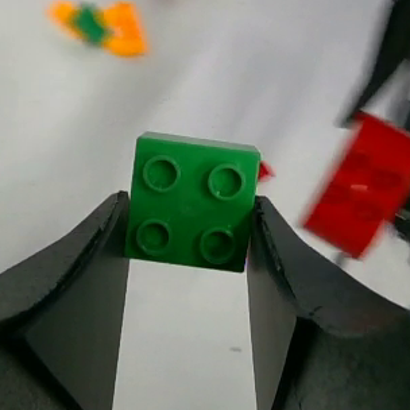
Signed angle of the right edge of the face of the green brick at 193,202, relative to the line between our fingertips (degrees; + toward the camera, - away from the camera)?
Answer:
0
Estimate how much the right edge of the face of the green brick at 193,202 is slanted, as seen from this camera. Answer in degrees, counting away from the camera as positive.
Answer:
-2
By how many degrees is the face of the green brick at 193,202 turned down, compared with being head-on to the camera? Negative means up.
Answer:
12
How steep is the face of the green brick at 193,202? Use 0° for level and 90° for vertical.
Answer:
45°
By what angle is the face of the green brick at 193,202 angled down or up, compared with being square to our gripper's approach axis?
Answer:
45° up
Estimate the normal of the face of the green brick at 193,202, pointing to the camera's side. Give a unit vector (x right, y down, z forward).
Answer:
[-0.01, 0.22, -0.98]
